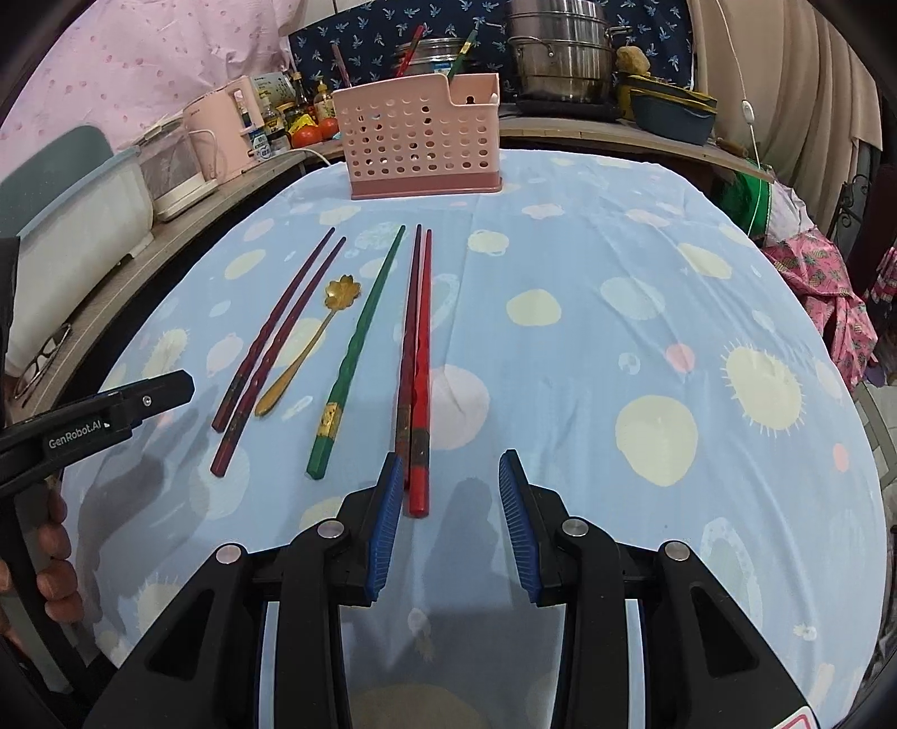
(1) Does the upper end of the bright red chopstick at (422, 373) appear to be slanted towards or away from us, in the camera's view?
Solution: away
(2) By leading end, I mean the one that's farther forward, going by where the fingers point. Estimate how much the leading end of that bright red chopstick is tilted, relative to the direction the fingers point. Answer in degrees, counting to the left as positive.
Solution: 2
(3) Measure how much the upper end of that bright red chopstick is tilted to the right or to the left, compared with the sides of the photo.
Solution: 2° right
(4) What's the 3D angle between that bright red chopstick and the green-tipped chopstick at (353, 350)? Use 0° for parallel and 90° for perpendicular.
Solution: 5°
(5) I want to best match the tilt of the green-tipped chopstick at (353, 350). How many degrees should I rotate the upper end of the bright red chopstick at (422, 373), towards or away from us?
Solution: turn it 1° towards us
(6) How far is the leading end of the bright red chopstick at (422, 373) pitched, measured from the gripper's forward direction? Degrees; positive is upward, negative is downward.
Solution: 34
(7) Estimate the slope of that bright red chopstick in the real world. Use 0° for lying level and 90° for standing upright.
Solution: 1°
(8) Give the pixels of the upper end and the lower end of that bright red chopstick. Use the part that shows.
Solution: (429, 229) and (418, 517)
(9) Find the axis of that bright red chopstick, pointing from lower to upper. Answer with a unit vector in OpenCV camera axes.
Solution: x=-0.02, y=-0.73, z=0.69
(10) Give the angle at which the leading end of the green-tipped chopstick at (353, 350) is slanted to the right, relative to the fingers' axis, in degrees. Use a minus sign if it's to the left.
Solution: 5
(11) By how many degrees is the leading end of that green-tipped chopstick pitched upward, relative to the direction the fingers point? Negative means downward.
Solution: 34
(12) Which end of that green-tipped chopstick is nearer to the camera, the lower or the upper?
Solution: lower
